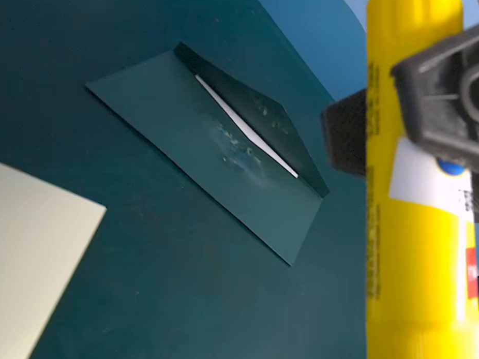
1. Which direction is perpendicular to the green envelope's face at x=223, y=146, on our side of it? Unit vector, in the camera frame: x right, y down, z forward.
(0.55, -0.48, -0.68)
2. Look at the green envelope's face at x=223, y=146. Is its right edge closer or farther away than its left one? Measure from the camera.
Farther away.
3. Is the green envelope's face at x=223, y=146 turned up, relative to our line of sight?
Yep.
